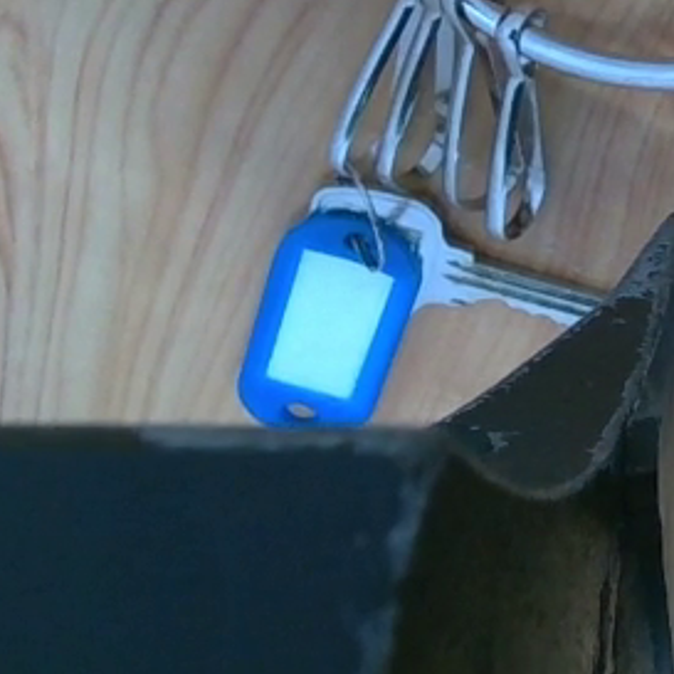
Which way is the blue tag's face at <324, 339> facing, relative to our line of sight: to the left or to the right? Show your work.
Normal (right, down, forward): (-0.29, 0.60, -0.74)
Result: left
